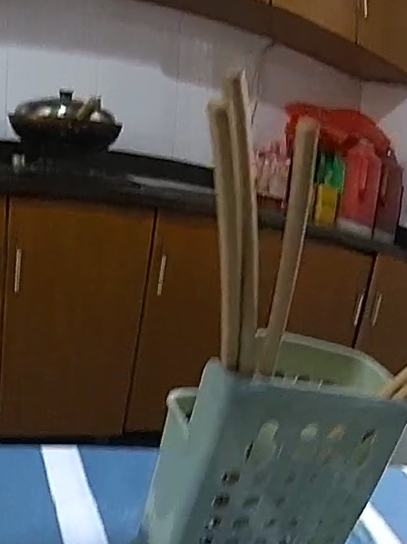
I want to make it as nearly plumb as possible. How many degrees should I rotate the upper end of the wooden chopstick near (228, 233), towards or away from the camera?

Turn it away from the camera by 24 degrees

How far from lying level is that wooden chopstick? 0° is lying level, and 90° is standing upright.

64 degrees

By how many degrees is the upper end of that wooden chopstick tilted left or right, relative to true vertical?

Left by 11 degrees

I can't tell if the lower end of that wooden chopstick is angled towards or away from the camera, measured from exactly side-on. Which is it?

Away from the camera

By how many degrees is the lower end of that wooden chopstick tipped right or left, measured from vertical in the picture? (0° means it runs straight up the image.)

Right by 3 degrees

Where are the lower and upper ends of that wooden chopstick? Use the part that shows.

(228, 369) and (216, 100)

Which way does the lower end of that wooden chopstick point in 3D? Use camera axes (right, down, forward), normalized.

x=0.01, y=0.84, z=0.55

